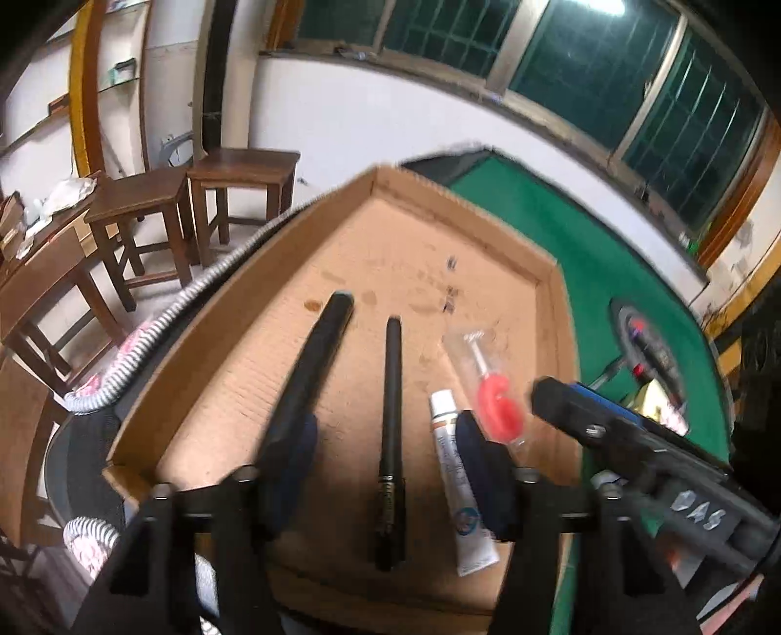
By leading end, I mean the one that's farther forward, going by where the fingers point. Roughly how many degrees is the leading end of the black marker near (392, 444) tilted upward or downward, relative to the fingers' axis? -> 40° up
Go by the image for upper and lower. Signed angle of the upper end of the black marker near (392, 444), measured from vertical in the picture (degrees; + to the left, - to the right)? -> -1
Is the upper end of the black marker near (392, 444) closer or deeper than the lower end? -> deeper
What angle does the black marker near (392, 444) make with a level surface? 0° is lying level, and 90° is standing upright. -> 0°
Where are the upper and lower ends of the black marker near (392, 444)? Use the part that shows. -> (393, 316) and (390, 570)
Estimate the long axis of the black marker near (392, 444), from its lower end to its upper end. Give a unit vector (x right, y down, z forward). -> (0.01, -0.78, 0.62)
